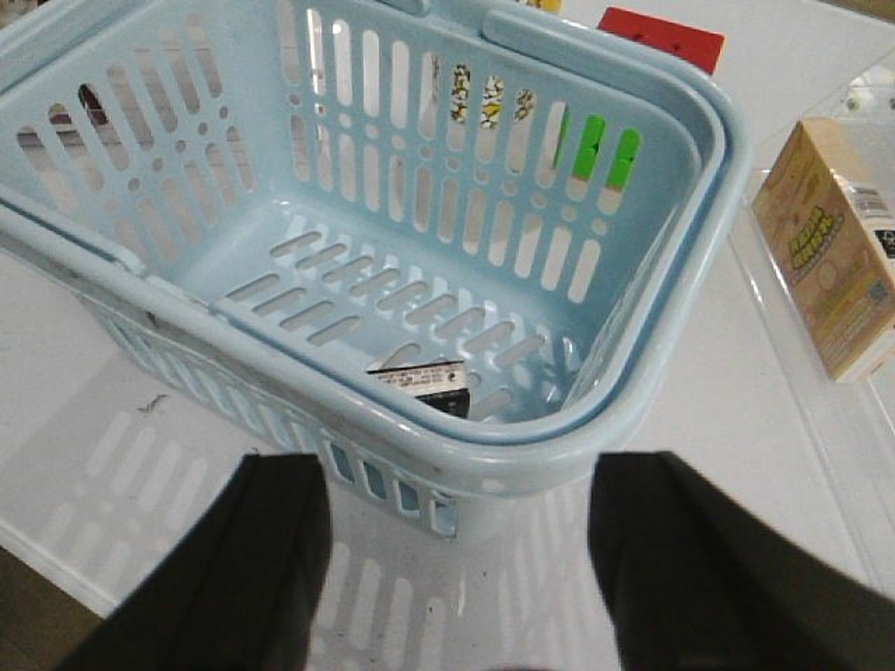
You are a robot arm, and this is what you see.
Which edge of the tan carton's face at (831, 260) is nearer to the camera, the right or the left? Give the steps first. Normal (right, down, forward): [-1.00, 0.03, -0.09]
Result: right
